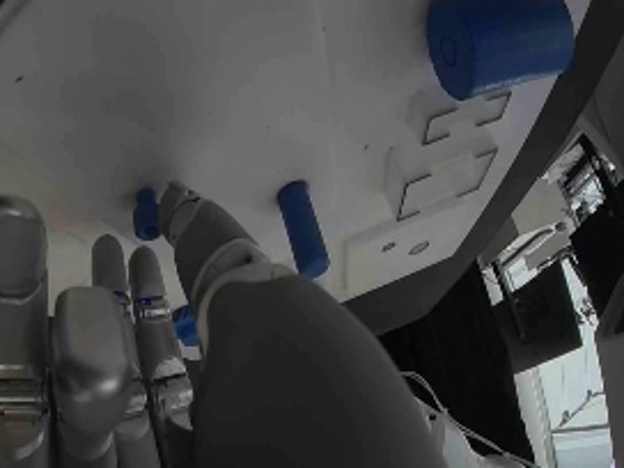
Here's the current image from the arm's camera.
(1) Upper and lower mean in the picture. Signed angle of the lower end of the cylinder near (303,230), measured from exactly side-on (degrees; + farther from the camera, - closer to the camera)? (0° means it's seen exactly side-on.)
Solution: -21
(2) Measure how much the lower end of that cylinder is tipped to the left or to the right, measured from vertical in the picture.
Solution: Right by 19 deg.
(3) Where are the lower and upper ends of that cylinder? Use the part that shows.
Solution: (318,275) and (287,185)
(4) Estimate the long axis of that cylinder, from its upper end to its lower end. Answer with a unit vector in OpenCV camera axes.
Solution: (0.38, 0.86, -0.34)
